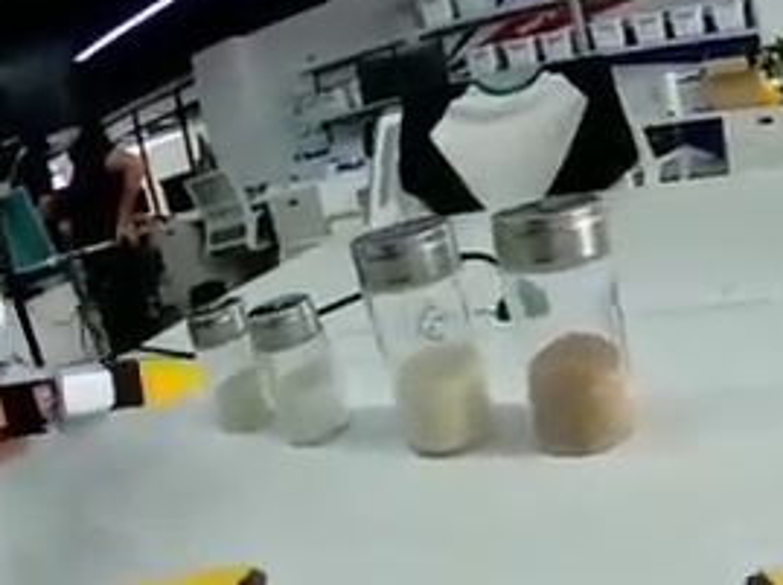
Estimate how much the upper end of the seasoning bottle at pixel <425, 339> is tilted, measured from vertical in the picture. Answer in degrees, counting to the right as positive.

-12

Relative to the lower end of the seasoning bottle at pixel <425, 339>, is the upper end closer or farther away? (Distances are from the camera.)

Closer.

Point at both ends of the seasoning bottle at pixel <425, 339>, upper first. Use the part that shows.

<401, 223> and <451, 454>

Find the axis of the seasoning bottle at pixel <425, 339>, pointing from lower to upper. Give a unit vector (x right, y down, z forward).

[-0.21, -0.95, -0.24]

